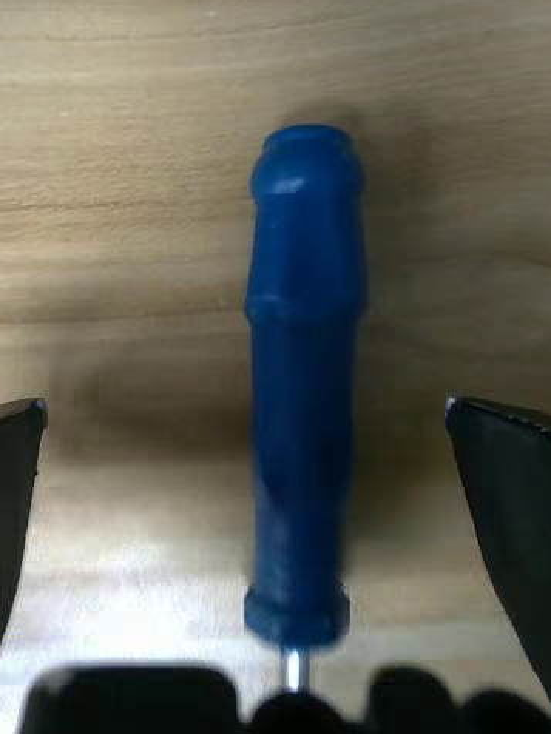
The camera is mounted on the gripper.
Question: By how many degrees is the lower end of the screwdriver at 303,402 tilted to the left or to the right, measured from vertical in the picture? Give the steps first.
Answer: Ends: lower 289,691; upper 314,125
Result: 3° left.

